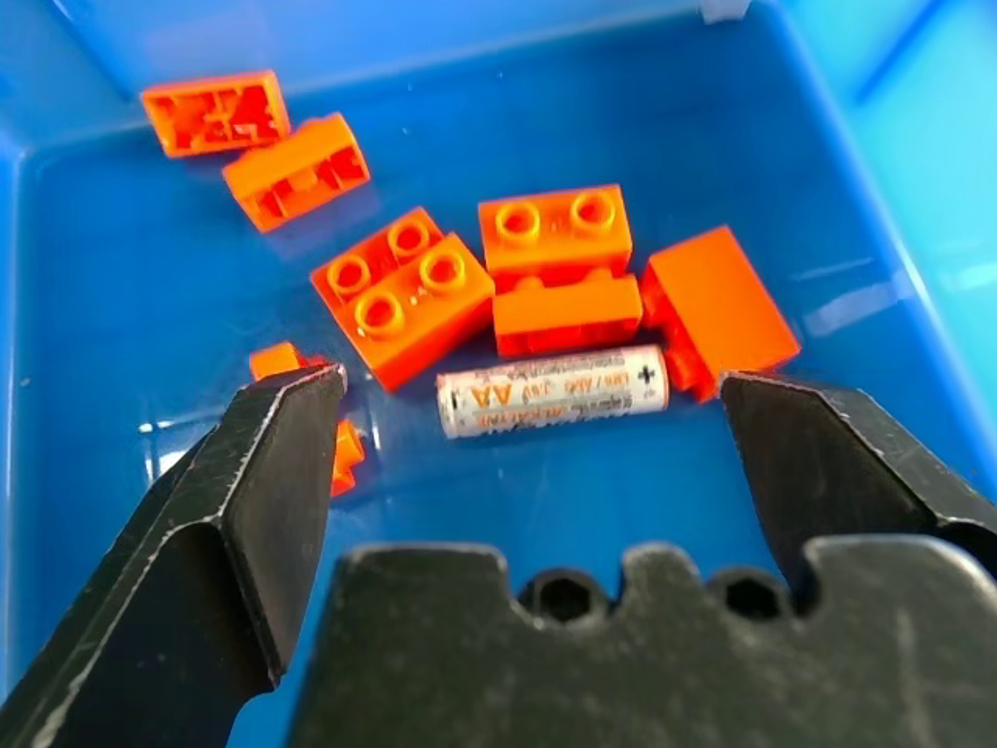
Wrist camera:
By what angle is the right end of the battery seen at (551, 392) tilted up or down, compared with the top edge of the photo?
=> 9° up.
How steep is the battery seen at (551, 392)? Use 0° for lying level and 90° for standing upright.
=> 1°.
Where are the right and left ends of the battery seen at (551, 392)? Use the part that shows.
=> (668, 374) and (438, 410)
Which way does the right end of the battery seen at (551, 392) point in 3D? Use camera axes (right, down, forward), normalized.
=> x=0.99, y=-0.15, z=0.04
